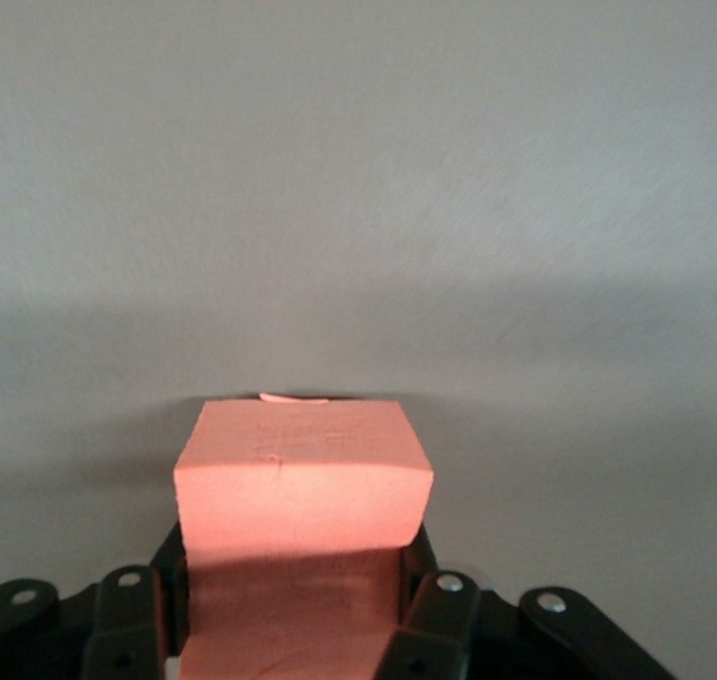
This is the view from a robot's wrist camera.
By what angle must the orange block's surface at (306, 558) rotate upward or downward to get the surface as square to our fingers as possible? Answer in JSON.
{"turn": "up", "degrees": 11}

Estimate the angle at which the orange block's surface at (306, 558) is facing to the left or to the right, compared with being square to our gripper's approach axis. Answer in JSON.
{"direction": "right", "degrees": 6}

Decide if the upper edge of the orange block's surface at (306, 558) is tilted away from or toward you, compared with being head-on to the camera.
Toward.

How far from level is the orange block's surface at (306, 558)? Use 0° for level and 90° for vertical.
9 degrees.

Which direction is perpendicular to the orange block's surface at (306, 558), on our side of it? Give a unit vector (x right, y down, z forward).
[0.13, 0.27, -0.95]

